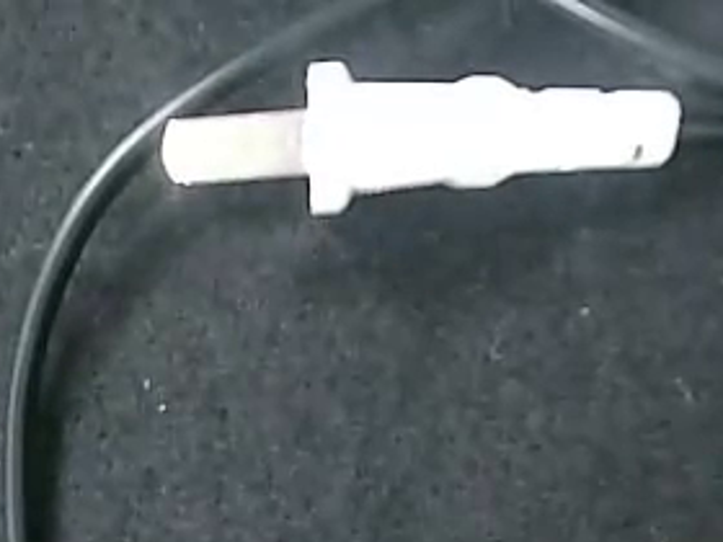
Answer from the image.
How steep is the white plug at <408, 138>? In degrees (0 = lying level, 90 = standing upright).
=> 5°
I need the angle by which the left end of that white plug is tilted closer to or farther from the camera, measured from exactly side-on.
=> 0°
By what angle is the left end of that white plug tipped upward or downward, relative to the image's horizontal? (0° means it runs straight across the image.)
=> 3° down
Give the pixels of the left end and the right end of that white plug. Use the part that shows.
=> <161, 149> and <680, 126>
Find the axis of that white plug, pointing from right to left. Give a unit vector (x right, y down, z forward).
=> (-1.00, -0.01, 0.03)
